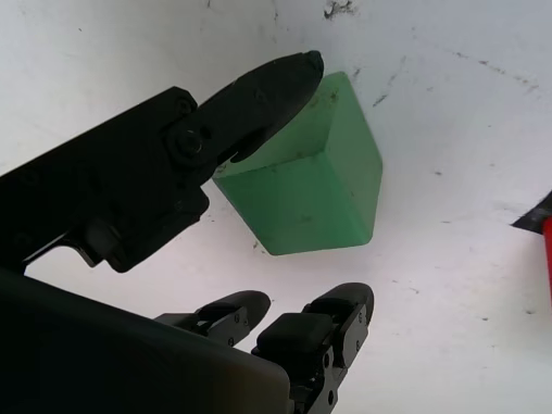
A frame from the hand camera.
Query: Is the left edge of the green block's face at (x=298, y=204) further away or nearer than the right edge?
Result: further away
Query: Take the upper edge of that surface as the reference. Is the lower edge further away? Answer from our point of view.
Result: yep
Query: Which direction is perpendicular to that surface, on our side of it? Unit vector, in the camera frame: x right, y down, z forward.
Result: (-0.23, 0.71, -0.66)
